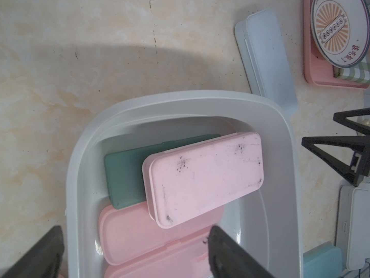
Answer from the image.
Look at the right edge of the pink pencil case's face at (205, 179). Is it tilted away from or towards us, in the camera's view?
away
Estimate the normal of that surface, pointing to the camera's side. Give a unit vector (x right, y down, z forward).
(0.60, 0.05, -0.80)
